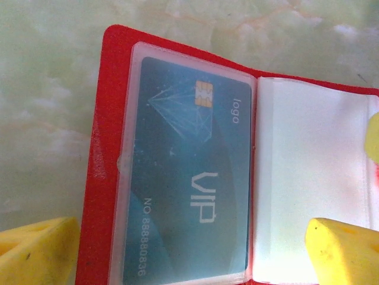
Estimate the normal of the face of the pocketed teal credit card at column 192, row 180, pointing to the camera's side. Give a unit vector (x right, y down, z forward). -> (0.40, -0.12, -0.91)
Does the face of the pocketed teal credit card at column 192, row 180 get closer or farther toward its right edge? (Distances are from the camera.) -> Farther.
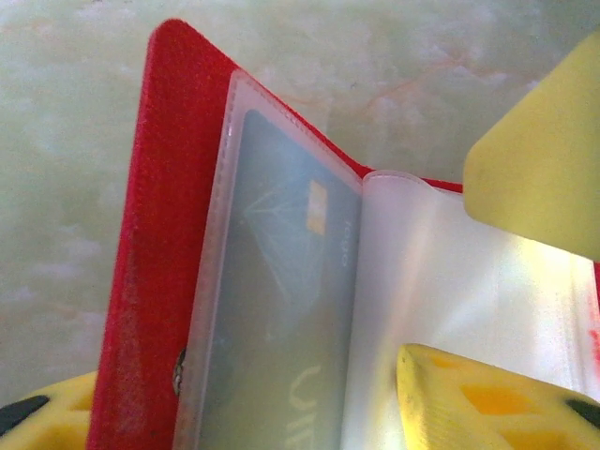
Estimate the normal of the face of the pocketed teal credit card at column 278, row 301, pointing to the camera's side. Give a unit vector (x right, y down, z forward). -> (0.78, -0.06, -0.62)
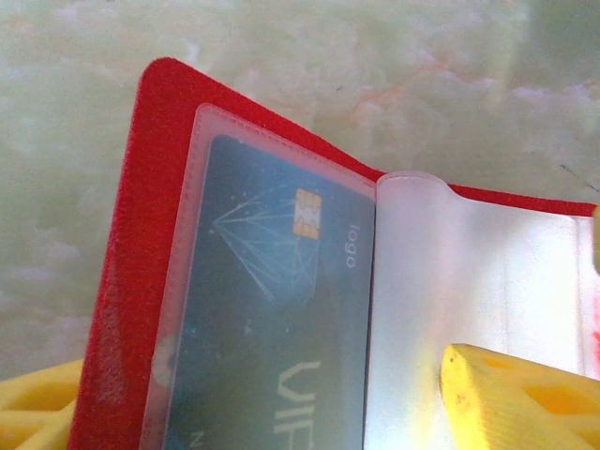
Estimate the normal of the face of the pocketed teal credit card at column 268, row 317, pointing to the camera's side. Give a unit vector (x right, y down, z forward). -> (0.66, -0.08, -0.74)
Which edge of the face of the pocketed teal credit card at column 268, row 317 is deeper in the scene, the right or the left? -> The right edge.
